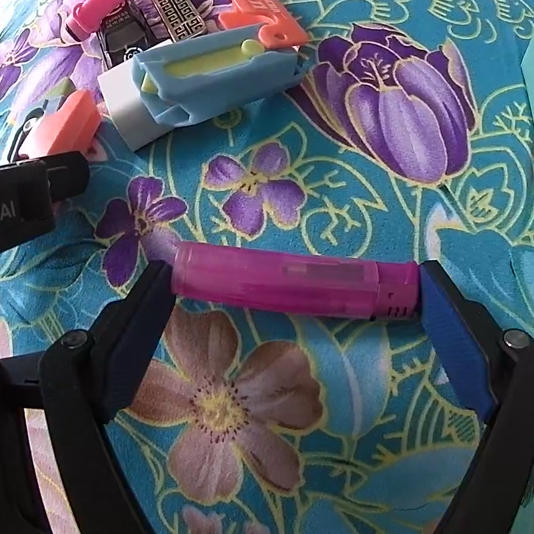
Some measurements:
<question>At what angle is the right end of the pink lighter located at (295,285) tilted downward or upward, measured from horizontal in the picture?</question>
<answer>downward by 7 degrees</answer>
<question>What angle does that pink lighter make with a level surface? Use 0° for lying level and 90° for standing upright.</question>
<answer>5 degrees</answer>
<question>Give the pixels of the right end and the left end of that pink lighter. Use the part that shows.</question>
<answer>(418,295) and (172,267)</answer>
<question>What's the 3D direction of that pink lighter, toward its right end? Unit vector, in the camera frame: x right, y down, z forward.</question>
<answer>x=0.99, y=0.13, z=-0.09</answer>
